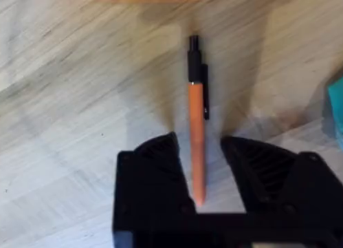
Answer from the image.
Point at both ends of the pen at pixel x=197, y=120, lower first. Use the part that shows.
x=198, y=205 and x=196, y=35
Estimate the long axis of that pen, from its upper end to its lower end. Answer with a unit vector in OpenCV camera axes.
x=0.05, y=0.92, z=0.38
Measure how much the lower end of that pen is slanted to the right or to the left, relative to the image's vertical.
1 deg right
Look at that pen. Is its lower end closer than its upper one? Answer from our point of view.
no
